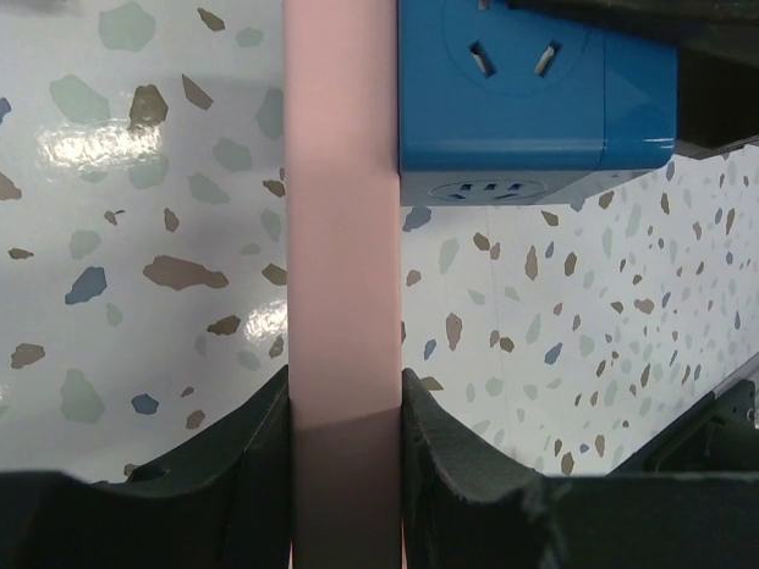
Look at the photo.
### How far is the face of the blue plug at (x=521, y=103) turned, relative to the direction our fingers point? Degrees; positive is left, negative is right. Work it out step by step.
Normal (right, down, forward): x=0.03, y=0.04, z=-1.00
Fingers: x=-0.01, y=-0.73, z=0.69
Result: -1

